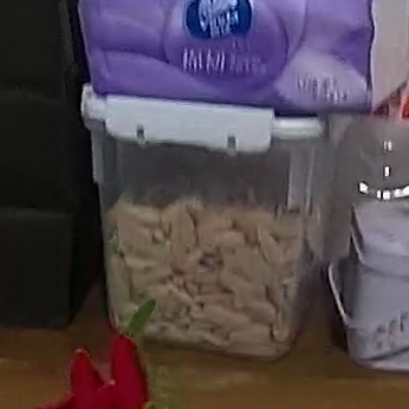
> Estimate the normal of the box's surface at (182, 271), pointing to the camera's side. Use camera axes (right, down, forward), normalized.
x=-0.26, y=0.33, z=-0.91
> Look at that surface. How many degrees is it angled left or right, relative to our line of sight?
18° left
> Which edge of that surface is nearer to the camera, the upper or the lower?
upper
